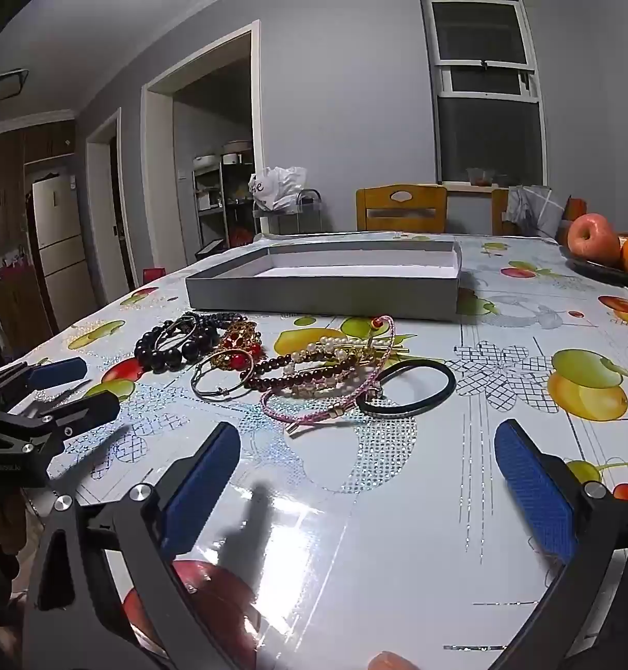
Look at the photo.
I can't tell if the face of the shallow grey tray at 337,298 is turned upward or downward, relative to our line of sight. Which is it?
Down
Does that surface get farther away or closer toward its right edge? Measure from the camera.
Closer
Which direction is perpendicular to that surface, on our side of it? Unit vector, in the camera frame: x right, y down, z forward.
[-0.39, 0.48, -0.79]
